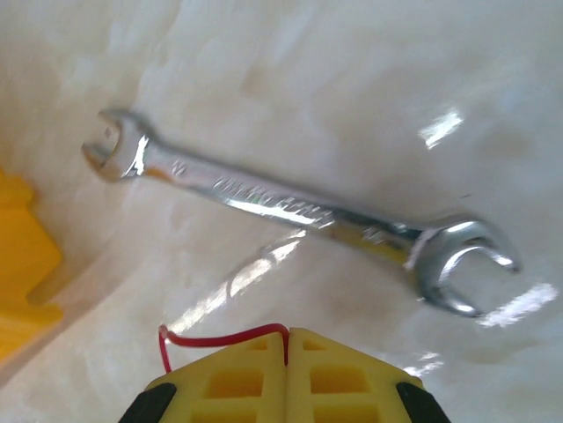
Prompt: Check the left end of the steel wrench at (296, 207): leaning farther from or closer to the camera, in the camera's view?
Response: farther

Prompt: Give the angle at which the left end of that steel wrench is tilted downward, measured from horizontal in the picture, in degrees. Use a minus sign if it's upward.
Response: -20

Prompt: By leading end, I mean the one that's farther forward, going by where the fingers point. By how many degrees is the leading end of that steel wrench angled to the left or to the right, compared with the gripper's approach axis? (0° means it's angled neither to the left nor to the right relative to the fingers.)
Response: left by 70°

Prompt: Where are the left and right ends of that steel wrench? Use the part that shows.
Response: (86, 133) and (514, 284)

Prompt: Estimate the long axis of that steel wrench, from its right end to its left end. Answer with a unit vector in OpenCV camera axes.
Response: [-0.92, -0.33, 0.21]

